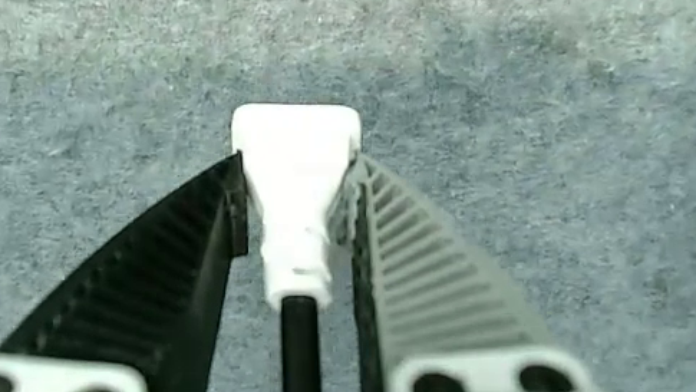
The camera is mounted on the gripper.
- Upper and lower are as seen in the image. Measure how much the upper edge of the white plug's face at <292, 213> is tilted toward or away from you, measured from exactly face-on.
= away by 33°
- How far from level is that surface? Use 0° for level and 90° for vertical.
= 68°
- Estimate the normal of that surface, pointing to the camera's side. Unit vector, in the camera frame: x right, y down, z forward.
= x=-0.02, y=-0.57, z=-0.82
